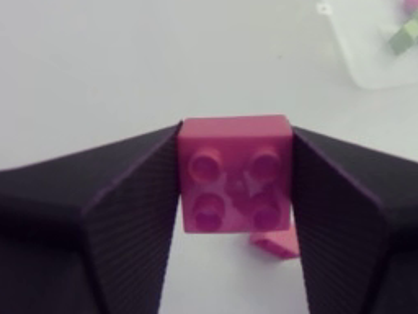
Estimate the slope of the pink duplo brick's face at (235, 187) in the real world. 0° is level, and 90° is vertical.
46°
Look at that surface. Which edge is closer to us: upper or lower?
upper
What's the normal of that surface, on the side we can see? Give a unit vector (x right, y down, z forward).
x=-0.07, y=0.41, z=-0.91
